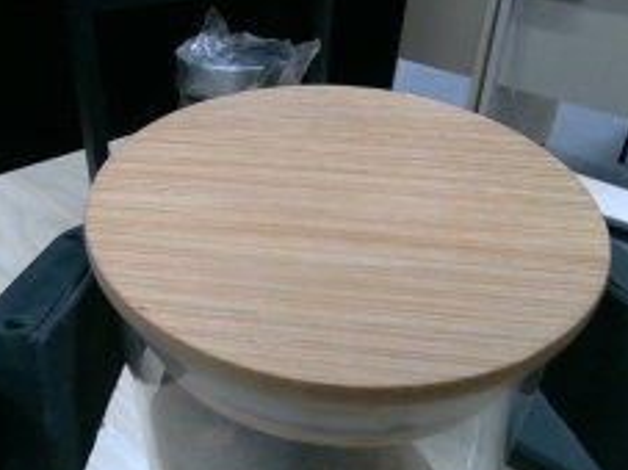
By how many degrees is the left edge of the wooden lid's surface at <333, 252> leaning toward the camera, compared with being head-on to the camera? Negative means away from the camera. 6
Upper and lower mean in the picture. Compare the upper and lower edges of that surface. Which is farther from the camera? Upper.
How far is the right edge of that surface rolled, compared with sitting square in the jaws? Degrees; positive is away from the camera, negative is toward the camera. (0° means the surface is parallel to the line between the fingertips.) 0
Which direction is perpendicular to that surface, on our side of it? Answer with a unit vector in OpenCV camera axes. (0.05, -0.81, -0.59)
